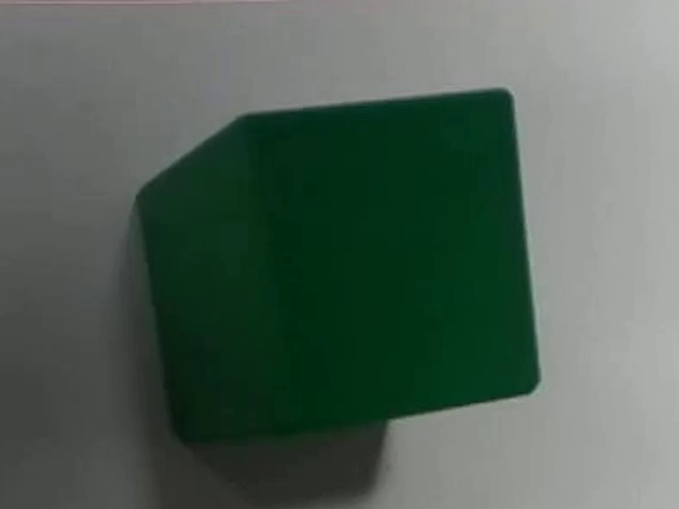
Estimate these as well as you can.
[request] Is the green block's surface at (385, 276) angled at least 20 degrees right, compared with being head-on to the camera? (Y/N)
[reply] Y
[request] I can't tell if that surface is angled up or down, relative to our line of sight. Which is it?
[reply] up
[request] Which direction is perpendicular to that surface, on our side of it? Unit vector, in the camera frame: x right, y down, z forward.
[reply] [0.45, -0.15, -0.88]
